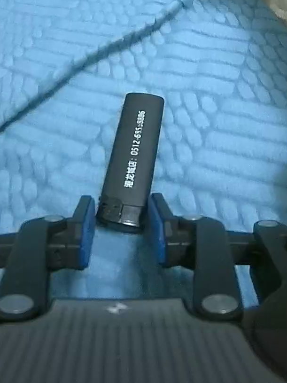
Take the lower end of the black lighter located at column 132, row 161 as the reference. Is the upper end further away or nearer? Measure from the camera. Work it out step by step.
Ends: upper column 145, row 92; lower column 120, row 230
Axis, lower to upper (right, down, forward): (0.14, -0.90, 0.41)
Result: Further away
